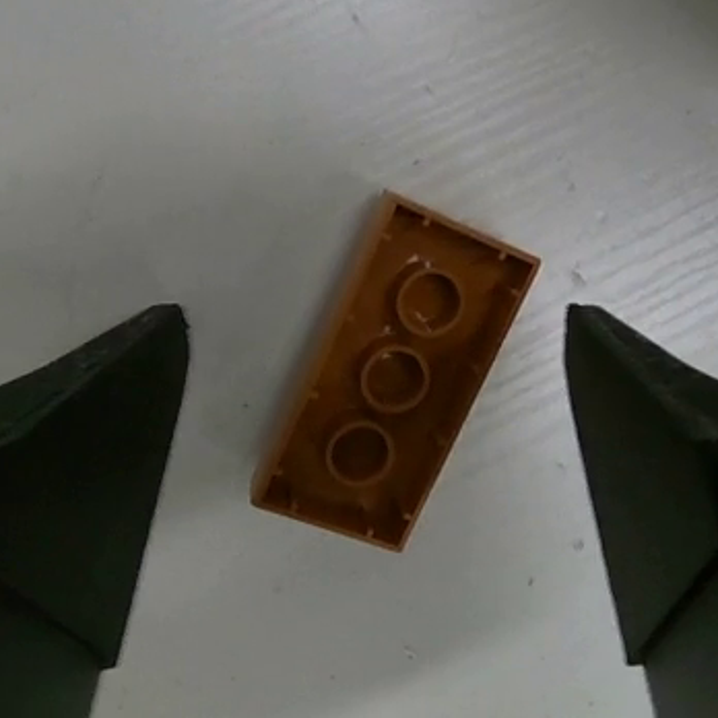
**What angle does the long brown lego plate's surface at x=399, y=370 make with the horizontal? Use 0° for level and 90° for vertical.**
1°.

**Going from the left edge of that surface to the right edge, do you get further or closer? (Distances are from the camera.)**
Further.

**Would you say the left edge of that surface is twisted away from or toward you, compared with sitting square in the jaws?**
Toward.

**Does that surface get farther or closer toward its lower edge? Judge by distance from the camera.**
Farther.

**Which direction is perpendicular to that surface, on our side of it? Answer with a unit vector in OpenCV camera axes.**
[0.14, 0.32, -0.94]

